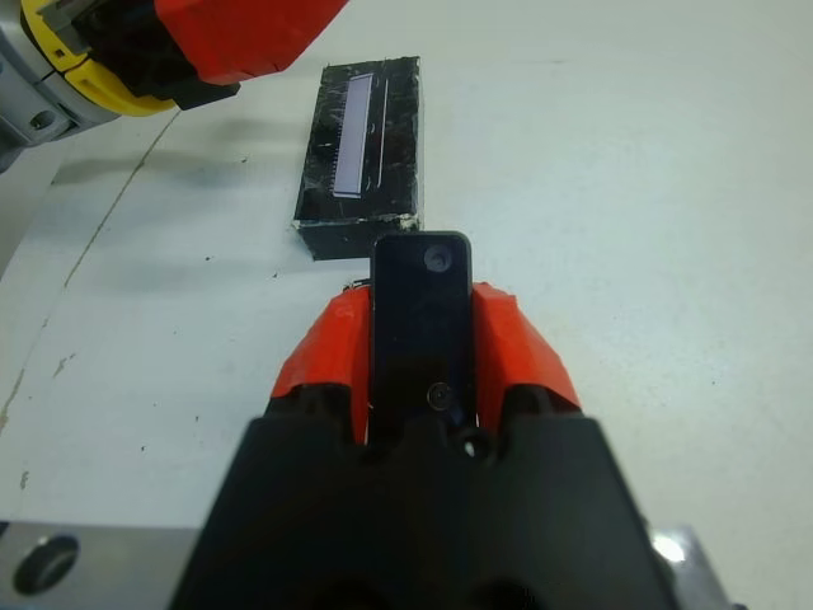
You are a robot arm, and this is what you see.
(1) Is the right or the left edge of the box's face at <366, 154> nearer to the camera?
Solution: The right edge.
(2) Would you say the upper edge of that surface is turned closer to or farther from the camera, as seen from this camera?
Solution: Farther from the camera.
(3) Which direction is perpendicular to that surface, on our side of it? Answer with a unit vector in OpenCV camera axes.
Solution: x=-0.14, y=-0.48, z=-0.87
